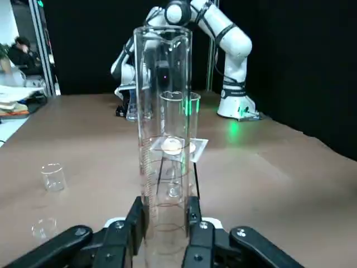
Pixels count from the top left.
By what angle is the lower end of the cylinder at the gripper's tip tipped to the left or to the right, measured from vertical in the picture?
1 degree right
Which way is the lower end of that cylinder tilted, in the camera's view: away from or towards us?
Away
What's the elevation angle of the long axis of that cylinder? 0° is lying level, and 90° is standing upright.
79 degrees
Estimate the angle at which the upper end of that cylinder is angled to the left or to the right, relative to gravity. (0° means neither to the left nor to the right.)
1 degree left
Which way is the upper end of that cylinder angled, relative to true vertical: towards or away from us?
Away
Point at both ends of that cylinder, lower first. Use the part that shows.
<166, 267> and <162, 25>
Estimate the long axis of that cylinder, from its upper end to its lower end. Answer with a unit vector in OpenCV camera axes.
[0.00, 0.98, 0.21]
